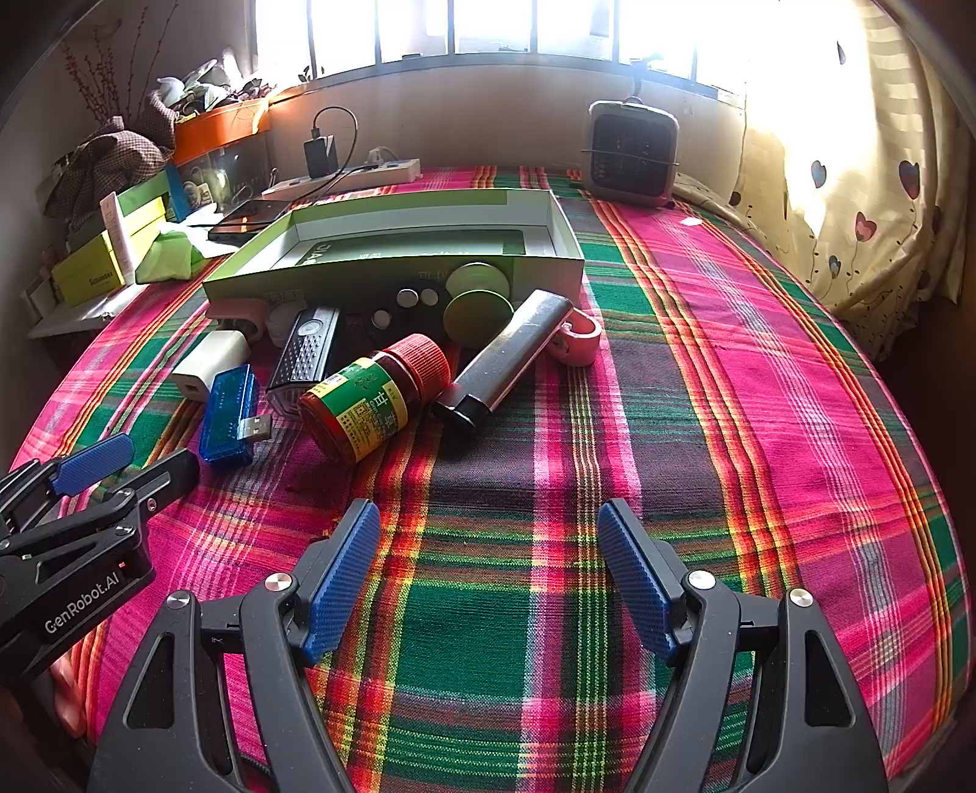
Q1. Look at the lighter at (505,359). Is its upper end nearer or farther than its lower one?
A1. farther

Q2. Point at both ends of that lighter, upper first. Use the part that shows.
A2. (562,293) and (448,425)

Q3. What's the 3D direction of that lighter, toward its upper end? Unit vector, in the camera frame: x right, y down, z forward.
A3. (0.60, -0.72, 0.36)

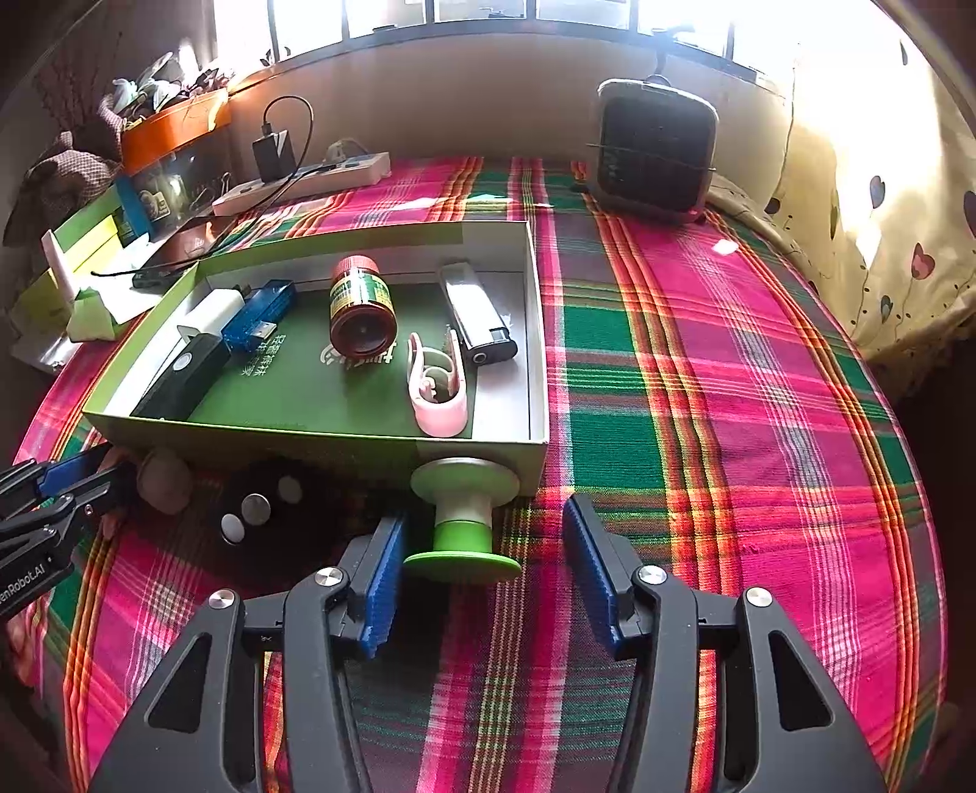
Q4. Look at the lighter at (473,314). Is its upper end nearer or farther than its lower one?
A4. farther

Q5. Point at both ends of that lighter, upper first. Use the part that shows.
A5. (450,262) and (495,365)

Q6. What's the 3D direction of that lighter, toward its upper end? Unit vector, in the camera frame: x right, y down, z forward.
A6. (-0.28, -0.75, 0.60)

